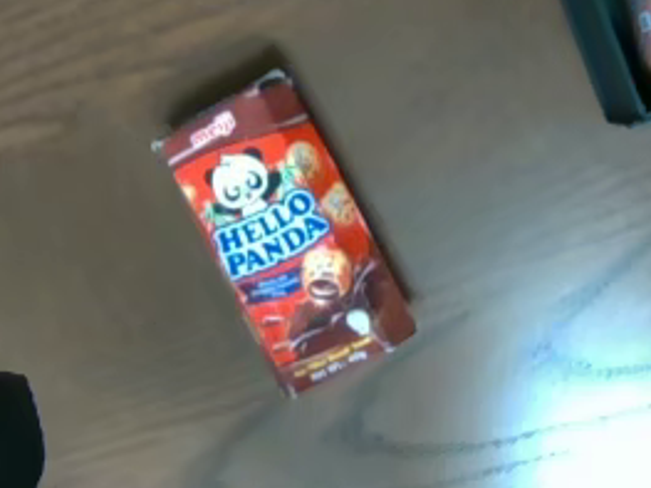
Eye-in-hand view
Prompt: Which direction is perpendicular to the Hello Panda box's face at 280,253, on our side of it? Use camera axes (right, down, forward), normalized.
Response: [-0.27, 0.23, -0.93]

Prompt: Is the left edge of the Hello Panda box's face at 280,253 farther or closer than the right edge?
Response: Farther.

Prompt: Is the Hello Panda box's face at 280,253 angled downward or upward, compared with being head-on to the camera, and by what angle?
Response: 15 degrees downward.

